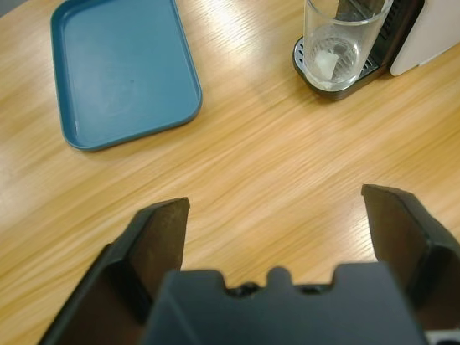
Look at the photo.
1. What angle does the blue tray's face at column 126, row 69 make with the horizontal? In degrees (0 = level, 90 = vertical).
0 degrees
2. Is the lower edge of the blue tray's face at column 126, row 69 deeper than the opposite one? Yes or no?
No
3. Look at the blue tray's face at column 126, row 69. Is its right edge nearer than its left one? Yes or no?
Yes
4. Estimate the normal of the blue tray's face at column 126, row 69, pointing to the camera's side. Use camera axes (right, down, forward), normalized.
x=-0.20, y=-0.35, z=-0.92
